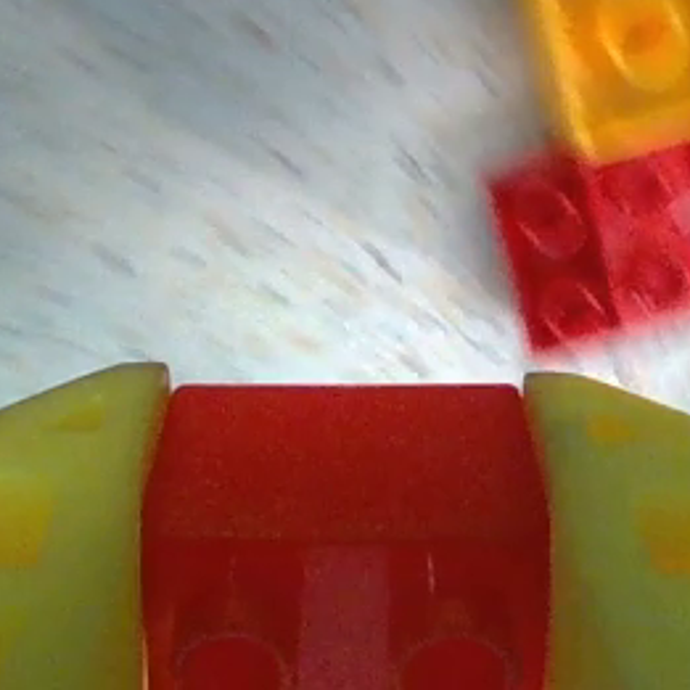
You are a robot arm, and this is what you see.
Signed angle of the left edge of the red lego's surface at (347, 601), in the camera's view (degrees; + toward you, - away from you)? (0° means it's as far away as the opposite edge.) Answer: 0
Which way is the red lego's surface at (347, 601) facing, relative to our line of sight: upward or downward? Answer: Down
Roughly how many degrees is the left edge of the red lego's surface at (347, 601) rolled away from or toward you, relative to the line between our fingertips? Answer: Toward by 1°
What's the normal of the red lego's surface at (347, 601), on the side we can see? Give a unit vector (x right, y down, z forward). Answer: (0.00, 0.26, -0.97)
